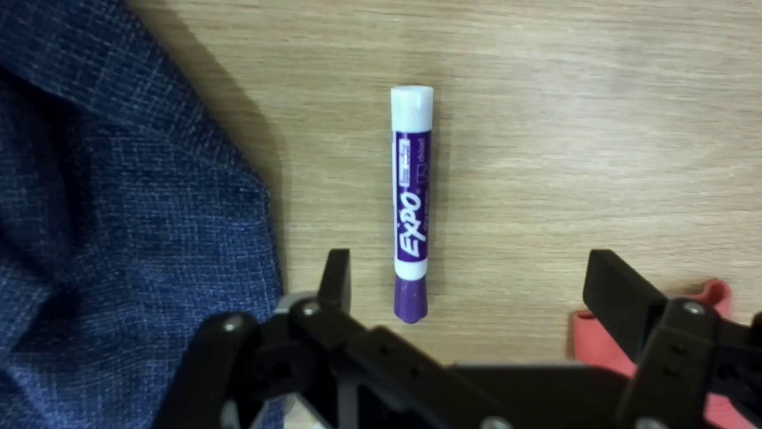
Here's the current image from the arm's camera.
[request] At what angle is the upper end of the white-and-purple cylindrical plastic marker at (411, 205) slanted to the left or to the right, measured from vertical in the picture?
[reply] 0 deg
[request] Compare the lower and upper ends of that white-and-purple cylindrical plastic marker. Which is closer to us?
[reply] upper
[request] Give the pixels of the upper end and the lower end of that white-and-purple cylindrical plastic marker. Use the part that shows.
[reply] (411, 85) and (411, 323)
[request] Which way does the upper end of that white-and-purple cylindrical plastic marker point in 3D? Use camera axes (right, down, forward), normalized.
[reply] x=-0.03, y=-0.92, z=-0.38
